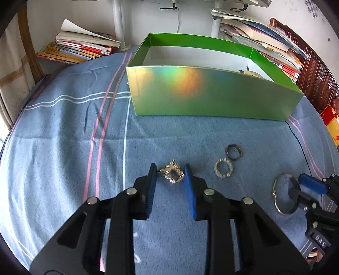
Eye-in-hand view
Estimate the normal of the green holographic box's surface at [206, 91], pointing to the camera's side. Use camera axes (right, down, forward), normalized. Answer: (0.01, 0.83, -0.55)
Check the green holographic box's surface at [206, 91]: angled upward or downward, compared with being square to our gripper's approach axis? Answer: Downward.
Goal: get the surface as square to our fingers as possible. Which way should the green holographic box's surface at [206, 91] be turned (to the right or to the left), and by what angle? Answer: Turn it 1 degree to the left.
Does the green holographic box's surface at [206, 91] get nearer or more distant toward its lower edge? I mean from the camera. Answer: More distant.
